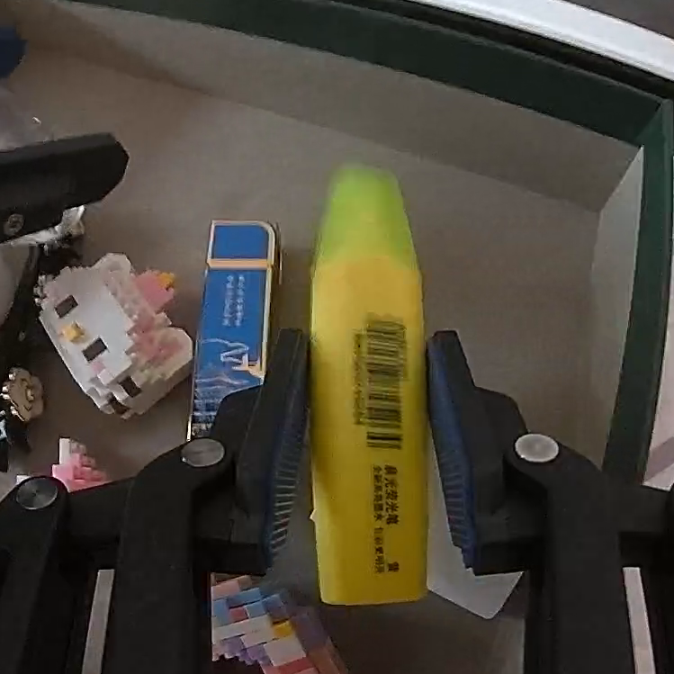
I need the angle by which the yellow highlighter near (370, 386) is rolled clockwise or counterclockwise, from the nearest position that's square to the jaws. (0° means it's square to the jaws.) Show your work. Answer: Ends: upper (365, 166); lower (374, 604)
Axis, lower to upper (right, down, forward): [0.00, -0.98, 0.20]
Fingers: [0.04, -0.47, 0.88]
Result: 1° counterclockwise.
